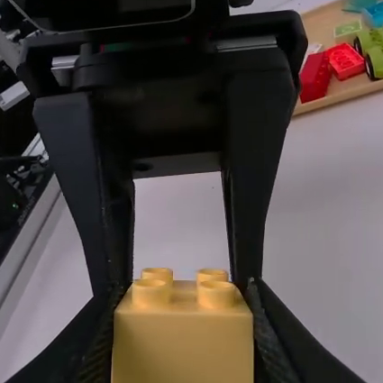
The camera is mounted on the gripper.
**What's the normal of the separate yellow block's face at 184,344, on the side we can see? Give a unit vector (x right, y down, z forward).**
x=0.01, y=0.06, z=-1.00

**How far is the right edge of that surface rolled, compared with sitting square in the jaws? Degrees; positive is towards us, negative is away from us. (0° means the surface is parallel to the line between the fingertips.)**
1

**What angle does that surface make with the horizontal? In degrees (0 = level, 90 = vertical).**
55°

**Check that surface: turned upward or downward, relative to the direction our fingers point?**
up

